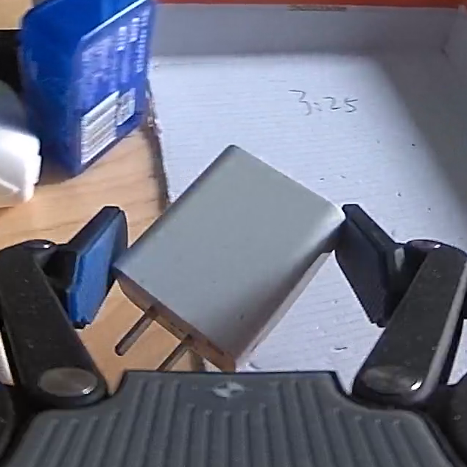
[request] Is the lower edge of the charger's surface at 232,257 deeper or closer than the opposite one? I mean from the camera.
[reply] Closer.
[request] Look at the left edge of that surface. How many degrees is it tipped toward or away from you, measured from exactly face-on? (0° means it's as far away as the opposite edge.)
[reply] 0 degrees.
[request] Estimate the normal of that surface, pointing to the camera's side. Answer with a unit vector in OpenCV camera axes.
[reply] [0.00, -0.42, -0.91]
